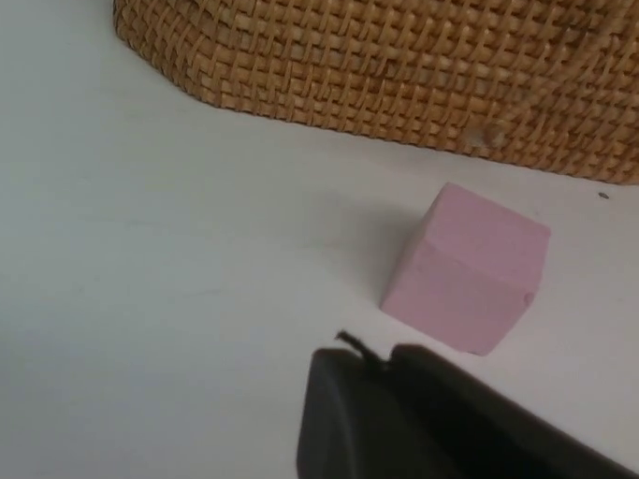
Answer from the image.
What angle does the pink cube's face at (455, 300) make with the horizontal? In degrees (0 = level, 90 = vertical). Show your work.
Normal (right, down, forward): x=-0.25, y=0.58, z=-0.78
Up: x=0.37, y=-0.67, z=-0.65
Result: 89 deg
